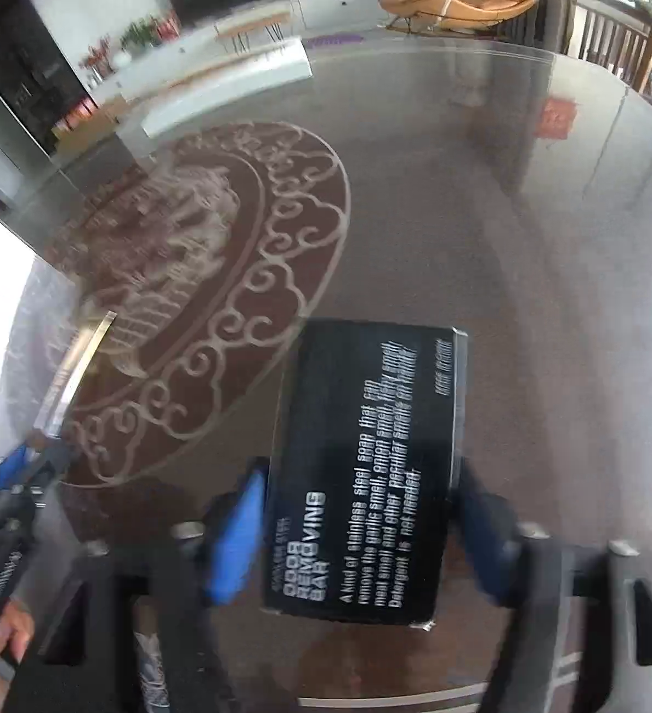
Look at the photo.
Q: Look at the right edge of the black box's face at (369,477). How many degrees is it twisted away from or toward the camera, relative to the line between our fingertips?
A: toward by 1 deg
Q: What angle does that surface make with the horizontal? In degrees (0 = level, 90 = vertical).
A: 6 deg
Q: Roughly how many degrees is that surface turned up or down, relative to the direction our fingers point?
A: up by 32 deg
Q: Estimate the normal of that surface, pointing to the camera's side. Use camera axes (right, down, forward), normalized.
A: (-0.10, -0.36, -0.93)
